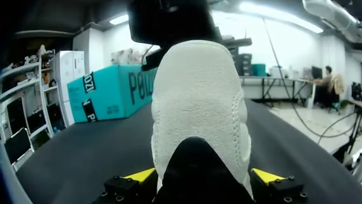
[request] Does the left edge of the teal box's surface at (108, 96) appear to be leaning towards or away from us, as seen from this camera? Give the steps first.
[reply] Normal (right, down, forward): x=-0.12, y=0.25, z=-0.96
Result: away from us
